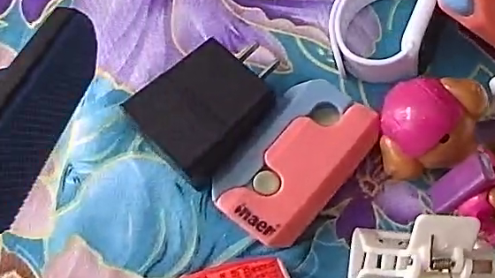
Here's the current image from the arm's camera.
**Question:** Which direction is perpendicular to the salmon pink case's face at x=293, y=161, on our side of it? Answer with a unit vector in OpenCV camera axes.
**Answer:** [-0.14, -0.30, -0.94]

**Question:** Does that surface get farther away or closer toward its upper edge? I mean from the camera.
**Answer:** farther away

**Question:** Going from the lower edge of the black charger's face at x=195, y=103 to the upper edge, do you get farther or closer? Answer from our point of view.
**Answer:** farther

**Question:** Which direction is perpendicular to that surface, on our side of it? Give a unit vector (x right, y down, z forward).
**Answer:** [0.01, -0.33, -0.94]

